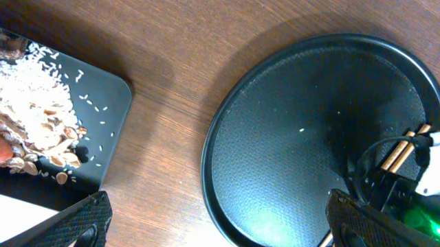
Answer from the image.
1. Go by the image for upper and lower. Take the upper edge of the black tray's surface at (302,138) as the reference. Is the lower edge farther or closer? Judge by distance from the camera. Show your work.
Normal (right, down, forward): (0.09, 0.26, -0.96)
Result: farther
